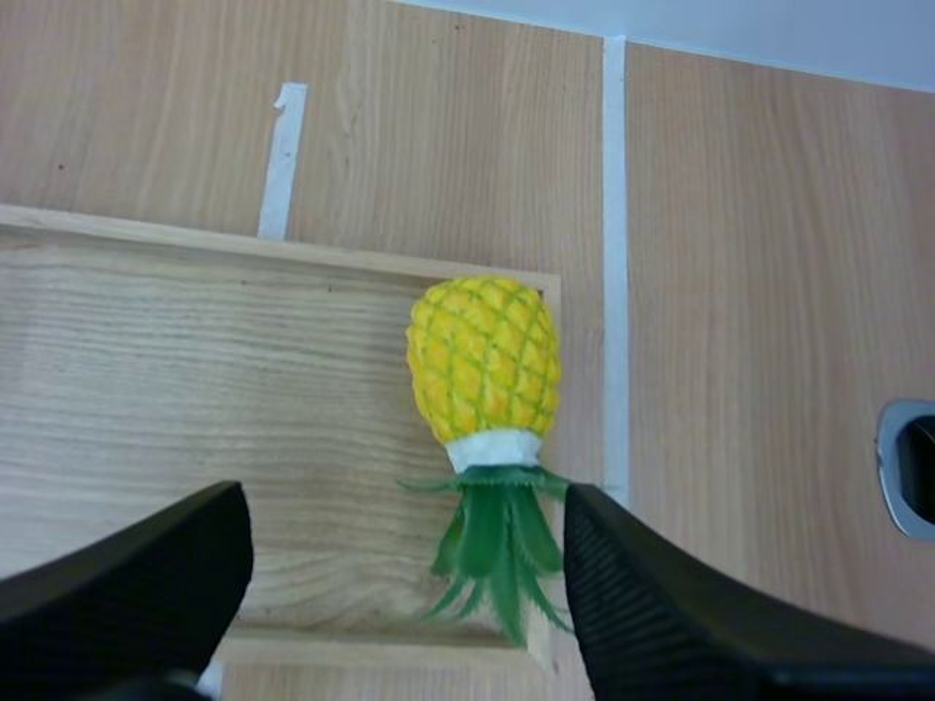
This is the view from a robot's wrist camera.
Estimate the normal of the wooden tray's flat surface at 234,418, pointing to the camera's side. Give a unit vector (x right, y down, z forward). (0.14, -0.21, -0.97)
